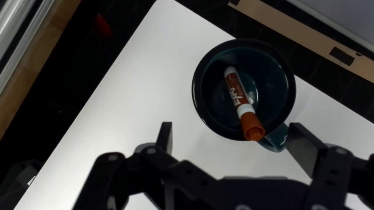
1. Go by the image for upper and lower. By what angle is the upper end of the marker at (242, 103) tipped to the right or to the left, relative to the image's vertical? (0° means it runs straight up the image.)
22° left
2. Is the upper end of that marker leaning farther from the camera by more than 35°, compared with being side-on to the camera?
Yes
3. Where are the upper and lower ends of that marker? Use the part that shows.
(227, 67) and (257, 140)
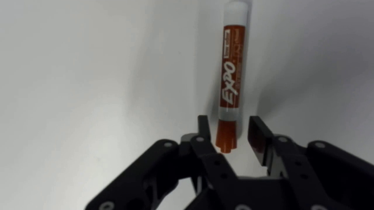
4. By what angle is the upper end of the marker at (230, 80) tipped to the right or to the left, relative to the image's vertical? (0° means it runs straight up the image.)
4° right
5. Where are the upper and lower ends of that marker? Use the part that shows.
(235, 1) and (225, 153)
